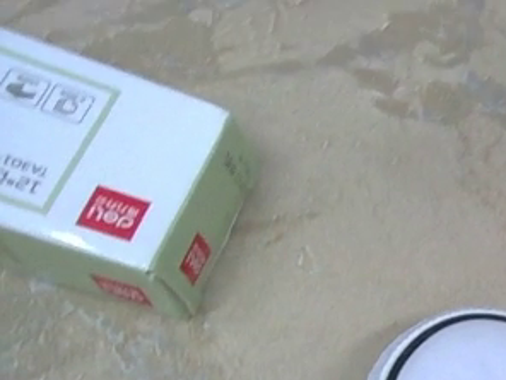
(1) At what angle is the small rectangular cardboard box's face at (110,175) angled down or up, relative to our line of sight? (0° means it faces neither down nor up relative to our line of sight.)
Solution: up by 31 degrees
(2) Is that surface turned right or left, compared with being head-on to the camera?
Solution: left
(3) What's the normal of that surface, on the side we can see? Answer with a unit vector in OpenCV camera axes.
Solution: (-0.17, -0.50, -0.85)
